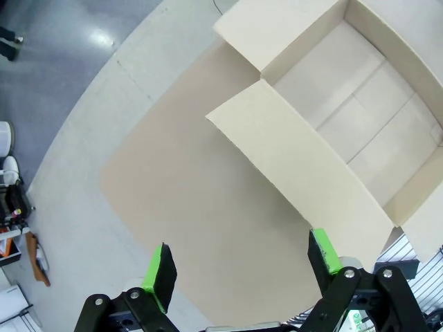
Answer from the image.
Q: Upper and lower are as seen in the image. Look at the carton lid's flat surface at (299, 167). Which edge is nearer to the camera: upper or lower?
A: lower
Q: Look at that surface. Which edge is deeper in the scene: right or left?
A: right
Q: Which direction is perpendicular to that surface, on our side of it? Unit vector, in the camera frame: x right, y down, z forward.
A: (0.29, -0.40, -0.87)
